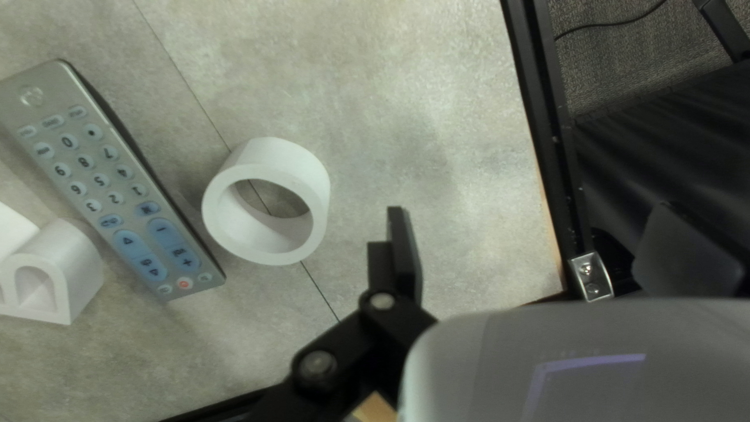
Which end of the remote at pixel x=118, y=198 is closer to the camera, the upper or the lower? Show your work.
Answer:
Ends: upper x=18, y=73; lower x=200, y=300
Axis, lower to upper (right, down, forward): x=-0.31, y=-0.78, z=-0.54
Result: Upper.
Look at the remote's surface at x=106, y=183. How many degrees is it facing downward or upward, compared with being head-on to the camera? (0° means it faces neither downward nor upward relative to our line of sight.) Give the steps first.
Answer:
Normal (right, down, forward): x=0.09, y=0.54, z=-0.84
Result: Down by 32 degrees.
